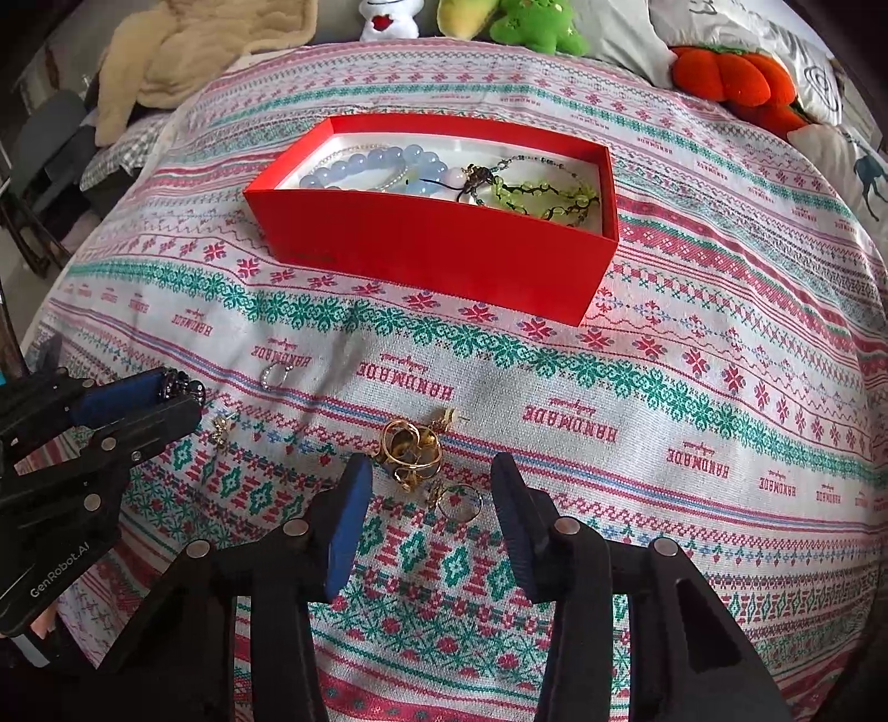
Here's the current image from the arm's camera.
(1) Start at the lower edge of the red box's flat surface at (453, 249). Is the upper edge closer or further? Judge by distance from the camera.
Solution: closer
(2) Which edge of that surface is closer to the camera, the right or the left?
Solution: right
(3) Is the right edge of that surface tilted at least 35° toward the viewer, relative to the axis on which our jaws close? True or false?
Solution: false
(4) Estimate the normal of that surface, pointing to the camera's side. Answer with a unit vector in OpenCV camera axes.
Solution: (-0.31, 0.84, -0.44)
